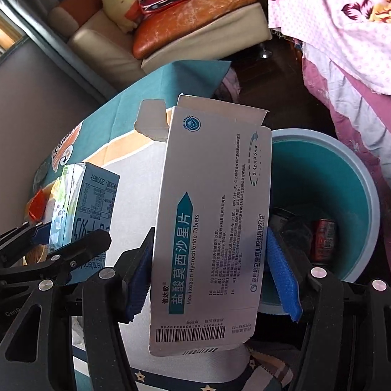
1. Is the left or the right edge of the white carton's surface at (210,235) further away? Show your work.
Normal (right, down, forward): (0.25, -0.12, -0.96)
Result: The right edge.
